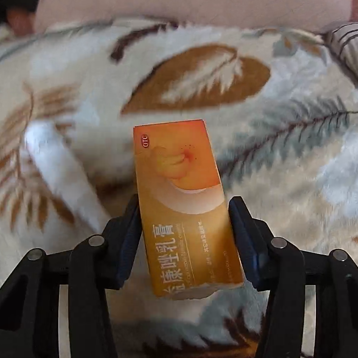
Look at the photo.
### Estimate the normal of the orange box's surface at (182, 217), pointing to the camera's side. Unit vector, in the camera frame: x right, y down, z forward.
(0.03, -0.30, -0.95)

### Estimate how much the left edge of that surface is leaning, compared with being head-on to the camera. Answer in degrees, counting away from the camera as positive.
-3

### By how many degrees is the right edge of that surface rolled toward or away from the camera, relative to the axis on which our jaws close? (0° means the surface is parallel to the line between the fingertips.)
3° away

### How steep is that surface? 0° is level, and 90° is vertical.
6°

